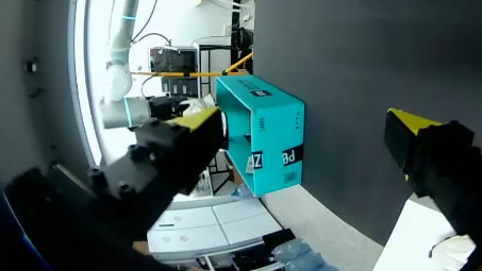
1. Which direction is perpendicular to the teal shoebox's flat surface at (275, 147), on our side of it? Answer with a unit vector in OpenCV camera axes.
x=0.33, y=0.41, z=-0.85
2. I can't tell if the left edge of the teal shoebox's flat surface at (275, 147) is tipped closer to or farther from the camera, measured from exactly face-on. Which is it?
closer
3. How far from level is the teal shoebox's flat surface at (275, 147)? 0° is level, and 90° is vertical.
89°
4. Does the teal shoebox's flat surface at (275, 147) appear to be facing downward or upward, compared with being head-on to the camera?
down
